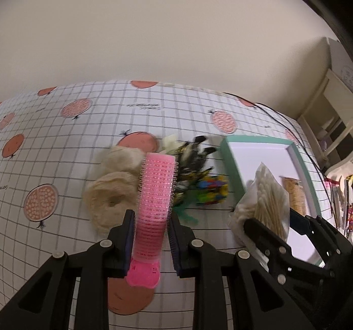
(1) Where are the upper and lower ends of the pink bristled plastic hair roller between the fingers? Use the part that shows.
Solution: (162, 154) and (139, 287)
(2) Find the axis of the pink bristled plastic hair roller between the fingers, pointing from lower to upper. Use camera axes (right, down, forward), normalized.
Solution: (0.15, -0.99, 0.09)
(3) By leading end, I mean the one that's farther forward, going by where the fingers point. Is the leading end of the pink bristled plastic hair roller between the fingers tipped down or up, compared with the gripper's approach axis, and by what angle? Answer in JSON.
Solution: {"direction": "up", "degrees": 75}
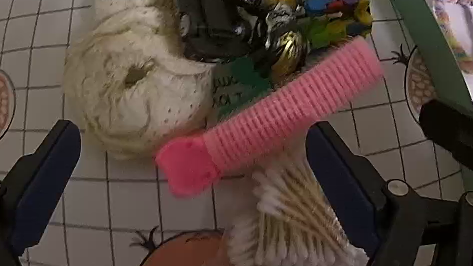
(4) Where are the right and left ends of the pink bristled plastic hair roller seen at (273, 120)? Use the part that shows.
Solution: (374, 52) and (164, 179)
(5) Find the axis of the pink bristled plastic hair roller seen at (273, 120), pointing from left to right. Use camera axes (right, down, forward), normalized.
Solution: (0.85, -0.49, -0.21)
